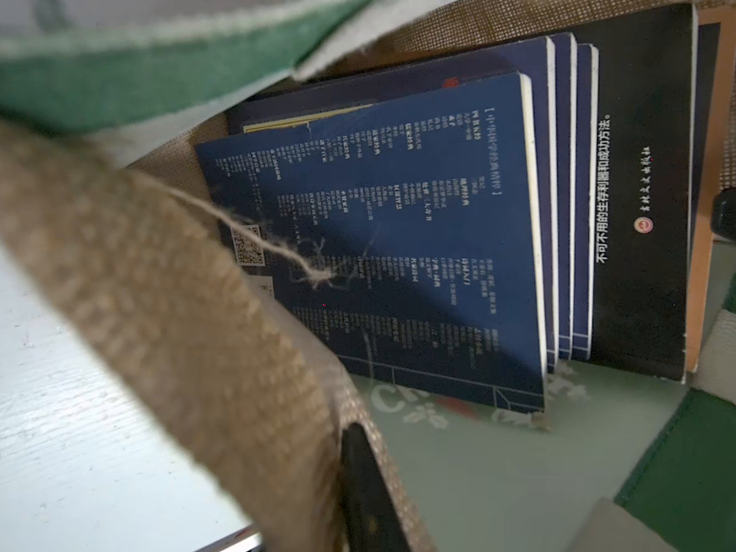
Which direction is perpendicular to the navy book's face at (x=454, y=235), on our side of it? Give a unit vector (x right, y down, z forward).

(-0.44, 0.43, -0.79)

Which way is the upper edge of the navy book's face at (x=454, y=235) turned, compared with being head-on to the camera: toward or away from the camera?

Toward

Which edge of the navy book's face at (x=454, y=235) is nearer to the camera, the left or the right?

Right

